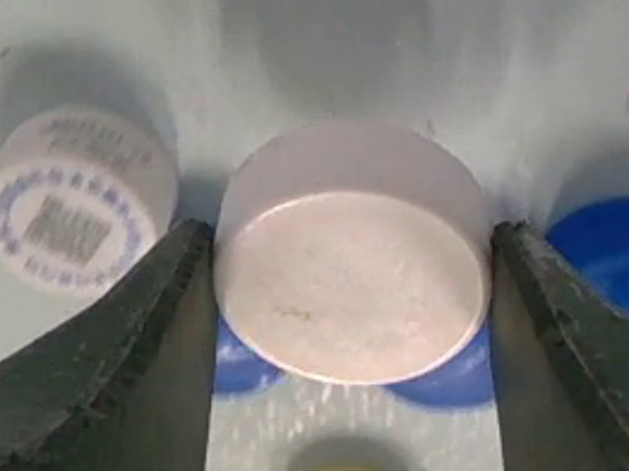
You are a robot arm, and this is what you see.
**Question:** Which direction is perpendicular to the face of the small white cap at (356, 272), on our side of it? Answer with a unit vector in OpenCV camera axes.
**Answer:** x=-0.04, y=0.59, z=-0.80

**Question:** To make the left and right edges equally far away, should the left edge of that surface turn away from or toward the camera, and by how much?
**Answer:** turn it toward the camera by 1 deg

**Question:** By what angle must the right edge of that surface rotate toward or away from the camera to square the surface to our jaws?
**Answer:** 0 deg

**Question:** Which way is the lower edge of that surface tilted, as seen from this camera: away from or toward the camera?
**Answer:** away from the camera

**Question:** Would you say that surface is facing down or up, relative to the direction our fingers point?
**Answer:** up

